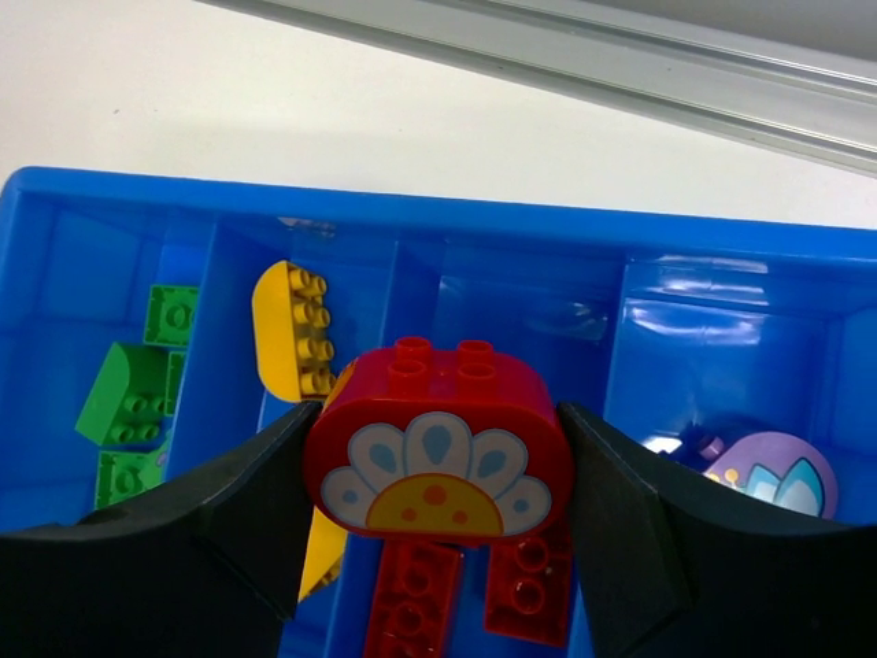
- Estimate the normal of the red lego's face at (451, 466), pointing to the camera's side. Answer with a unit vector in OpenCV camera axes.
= x=-0.05, y=0.31, z=-0.95
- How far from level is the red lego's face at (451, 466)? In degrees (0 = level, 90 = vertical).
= 31 degrees
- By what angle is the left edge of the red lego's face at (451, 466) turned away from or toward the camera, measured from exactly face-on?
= away by 2 degrees
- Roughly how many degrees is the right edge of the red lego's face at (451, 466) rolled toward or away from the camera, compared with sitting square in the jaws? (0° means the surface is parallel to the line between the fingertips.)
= toward by 3 degrees
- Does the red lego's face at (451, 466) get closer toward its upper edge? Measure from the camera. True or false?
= true
